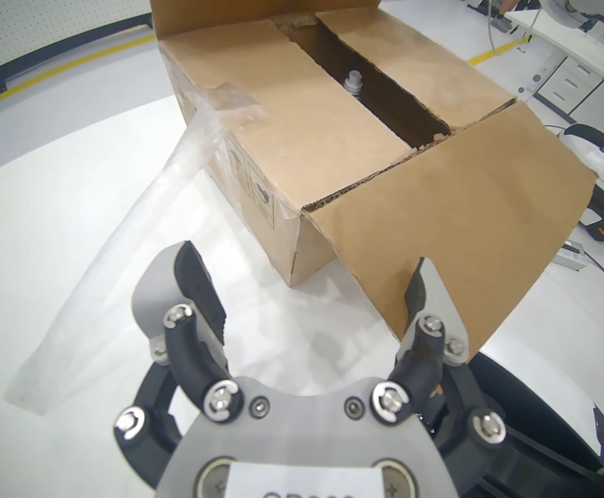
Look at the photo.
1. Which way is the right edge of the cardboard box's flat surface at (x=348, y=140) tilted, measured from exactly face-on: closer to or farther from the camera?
farther from the camera
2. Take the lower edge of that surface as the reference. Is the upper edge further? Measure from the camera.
yes
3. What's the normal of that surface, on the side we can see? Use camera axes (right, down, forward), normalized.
[0.11, -0.41, -0.90]
